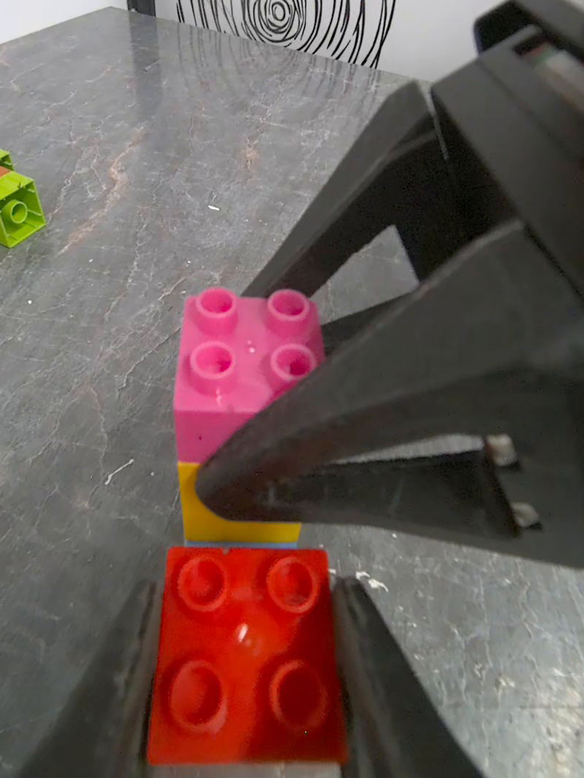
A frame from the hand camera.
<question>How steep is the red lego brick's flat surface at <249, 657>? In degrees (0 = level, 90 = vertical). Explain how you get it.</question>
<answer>Normal (right, down, forward): [0.11, -0.54, -0.84]
Up: [0.11, -0.63, -0.77]
Result: 7 degrees</answer>
